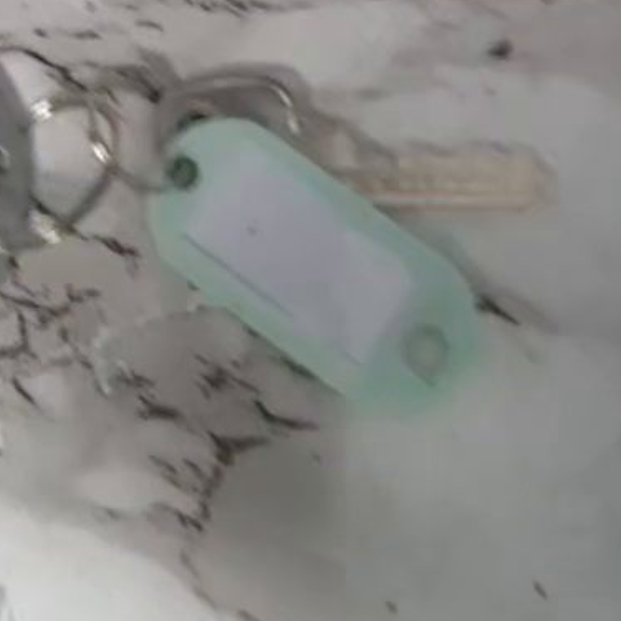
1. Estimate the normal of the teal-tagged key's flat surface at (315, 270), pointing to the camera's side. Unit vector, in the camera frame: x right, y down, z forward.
[0.13, 0.05, -0.99]
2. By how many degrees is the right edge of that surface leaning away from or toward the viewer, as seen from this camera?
8 deg away from the viewer
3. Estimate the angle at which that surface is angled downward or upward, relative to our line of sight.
1 deg downward
